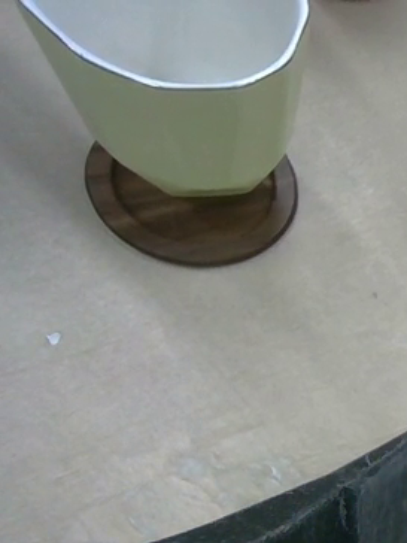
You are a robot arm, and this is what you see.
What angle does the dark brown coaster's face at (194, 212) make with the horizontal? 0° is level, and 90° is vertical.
0°
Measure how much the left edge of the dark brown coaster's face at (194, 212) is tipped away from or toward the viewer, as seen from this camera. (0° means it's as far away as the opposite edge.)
6° away from the viewer
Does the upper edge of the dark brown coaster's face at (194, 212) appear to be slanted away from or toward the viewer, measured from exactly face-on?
away from the viewer
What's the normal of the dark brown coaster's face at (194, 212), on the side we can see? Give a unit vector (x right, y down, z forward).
(-0.10, -0.37, -0.92)
